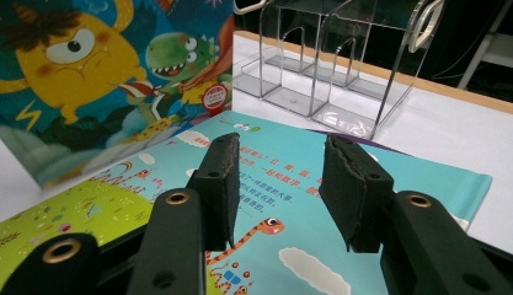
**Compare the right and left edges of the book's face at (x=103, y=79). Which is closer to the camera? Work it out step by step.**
Normal (right, down, forward): [0.63, 0.51, -0.59]
Result: The left edge.

